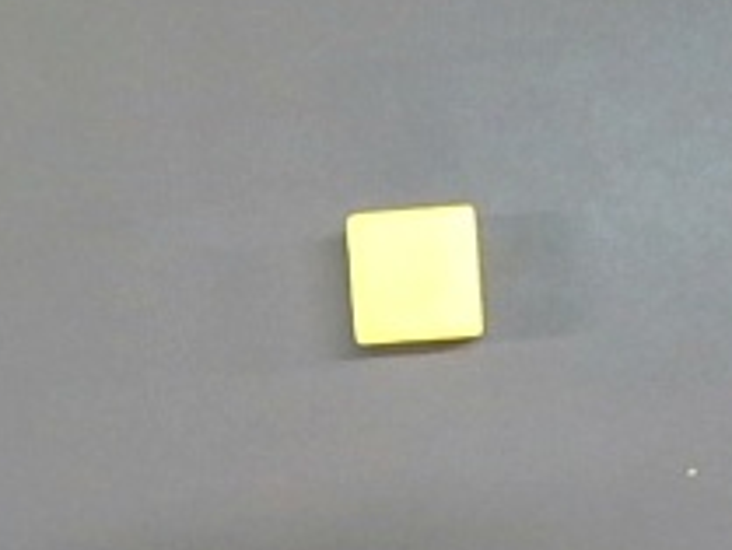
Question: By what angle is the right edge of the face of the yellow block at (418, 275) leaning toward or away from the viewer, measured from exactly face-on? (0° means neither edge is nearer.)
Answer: 4° toward the viewer

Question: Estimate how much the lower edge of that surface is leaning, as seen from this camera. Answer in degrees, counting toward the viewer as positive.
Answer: 1

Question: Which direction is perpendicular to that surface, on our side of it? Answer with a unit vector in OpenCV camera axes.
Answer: (-0.11, -0.02, -0.99)

